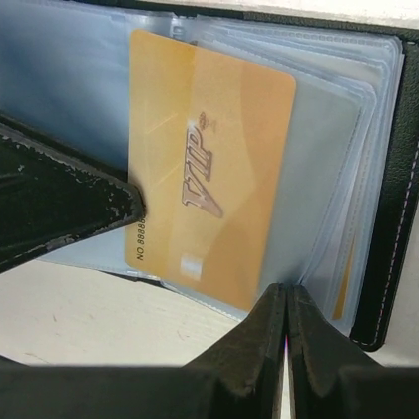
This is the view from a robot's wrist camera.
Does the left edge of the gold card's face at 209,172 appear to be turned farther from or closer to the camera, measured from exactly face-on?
farther
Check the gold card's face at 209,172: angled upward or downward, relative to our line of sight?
down
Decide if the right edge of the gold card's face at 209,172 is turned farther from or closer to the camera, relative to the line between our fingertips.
closer
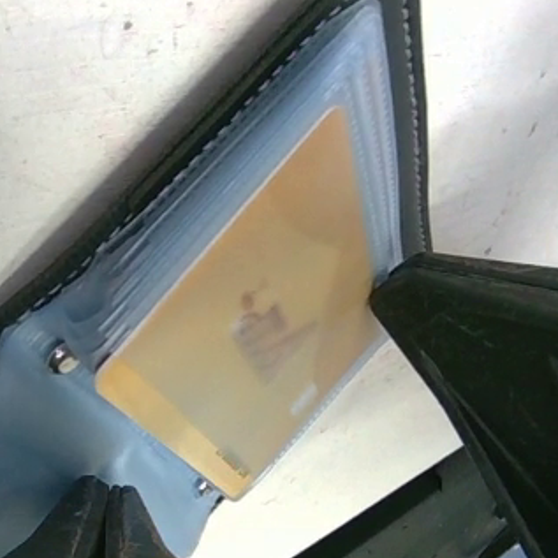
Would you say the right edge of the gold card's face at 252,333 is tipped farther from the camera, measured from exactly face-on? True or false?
true
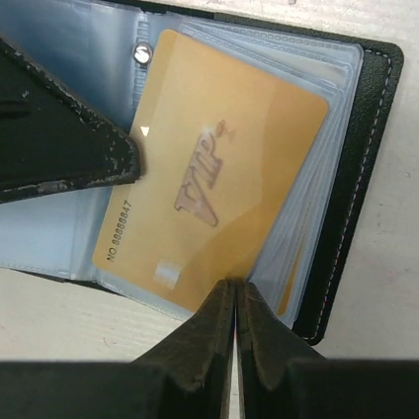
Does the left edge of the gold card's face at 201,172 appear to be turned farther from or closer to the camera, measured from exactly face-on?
farther
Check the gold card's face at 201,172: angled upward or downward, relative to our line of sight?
down
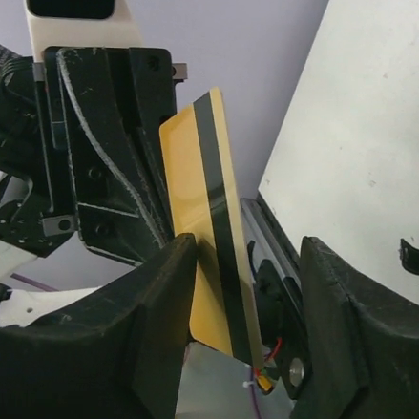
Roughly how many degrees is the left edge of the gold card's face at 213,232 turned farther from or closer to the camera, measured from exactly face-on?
60 degrees farther
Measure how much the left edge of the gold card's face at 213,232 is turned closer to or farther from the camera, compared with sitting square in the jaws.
53 degrees farther
